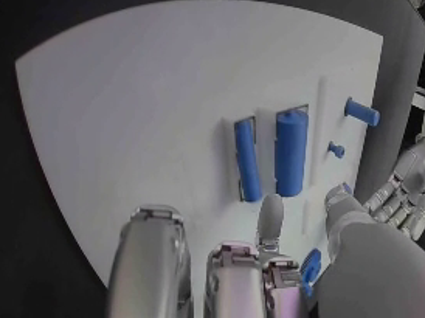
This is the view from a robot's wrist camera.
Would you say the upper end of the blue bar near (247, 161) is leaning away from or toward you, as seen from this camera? Toward me
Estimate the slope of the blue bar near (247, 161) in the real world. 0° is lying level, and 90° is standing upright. 10°
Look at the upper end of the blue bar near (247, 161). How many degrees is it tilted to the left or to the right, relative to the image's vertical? To the left by 8°
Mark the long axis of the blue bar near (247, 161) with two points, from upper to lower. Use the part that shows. (241, 119) and (253, 201)
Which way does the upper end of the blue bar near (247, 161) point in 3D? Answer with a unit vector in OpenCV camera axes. (-0.23, -0.94, -0.25)
